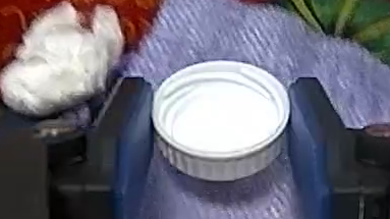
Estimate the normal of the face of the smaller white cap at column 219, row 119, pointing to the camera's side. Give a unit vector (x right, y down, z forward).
x=-0.03, y=-0.68, z=-0.73
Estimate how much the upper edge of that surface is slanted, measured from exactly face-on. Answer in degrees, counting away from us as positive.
42
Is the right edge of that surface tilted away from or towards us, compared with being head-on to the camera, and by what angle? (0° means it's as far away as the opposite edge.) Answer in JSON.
{"direction": "none", "degrees": 0}
